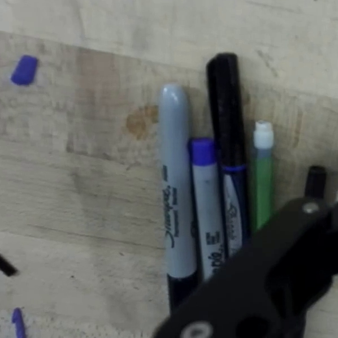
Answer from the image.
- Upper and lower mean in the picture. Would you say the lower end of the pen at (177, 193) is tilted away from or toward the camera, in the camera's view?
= away
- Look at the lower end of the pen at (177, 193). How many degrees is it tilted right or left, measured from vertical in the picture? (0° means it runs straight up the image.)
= 4° right
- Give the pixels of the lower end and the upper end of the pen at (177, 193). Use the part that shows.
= (185, 307) and (169, 84)
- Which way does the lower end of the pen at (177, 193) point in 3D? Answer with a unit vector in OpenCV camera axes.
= (0.08, 0.93, 0.35)
